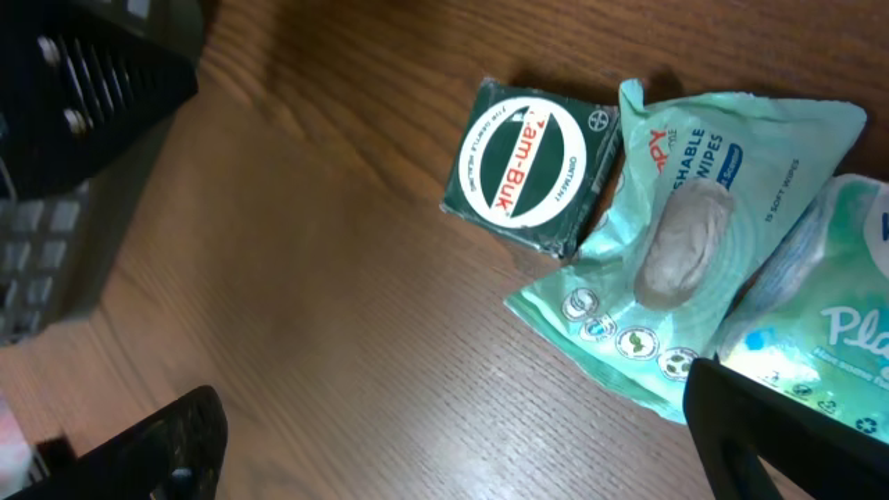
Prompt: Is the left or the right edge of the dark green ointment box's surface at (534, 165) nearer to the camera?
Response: right

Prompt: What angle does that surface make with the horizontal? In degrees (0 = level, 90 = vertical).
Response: 2°

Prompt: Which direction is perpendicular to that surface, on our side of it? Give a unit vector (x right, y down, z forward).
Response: x=-0.46, y=-0.02, z=-0.89

